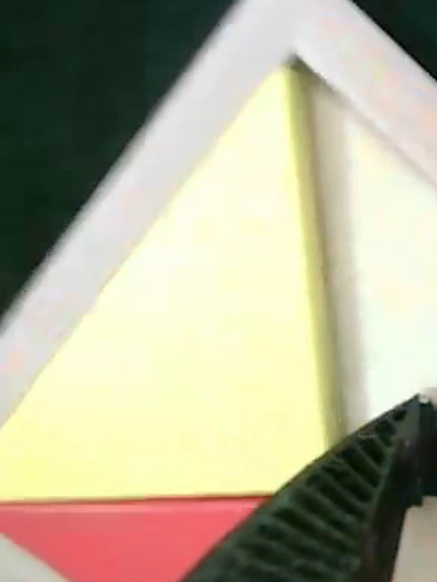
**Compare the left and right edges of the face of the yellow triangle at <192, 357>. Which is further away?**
left

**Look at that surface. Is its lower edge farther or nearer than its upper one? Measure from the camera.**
farther

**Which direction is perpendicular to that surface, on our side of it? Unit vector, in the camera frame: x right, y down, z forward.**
[-0.36, 0.27, -0.89]

